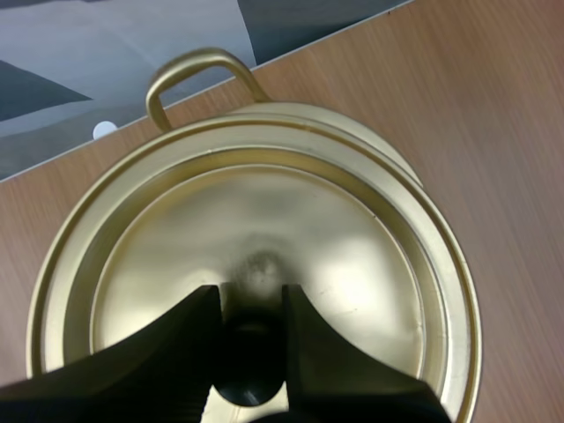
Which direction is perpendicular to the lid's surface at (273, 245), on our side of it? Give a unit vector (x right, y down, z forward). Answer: x=-0.04, y=-0.02, z=-1.00
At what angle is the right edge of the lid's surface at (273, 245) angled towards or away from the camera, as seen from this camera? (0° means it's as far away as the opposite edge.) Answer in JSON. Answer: {"direction": "towards", "degrees": 4}
